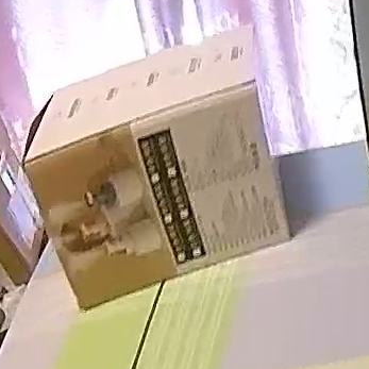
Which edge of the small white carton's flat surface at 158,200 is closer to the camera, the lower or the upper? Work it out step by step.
Normal (right, down, forward): x=-0.01, y=0.47, z=-0.88
Result: Upper
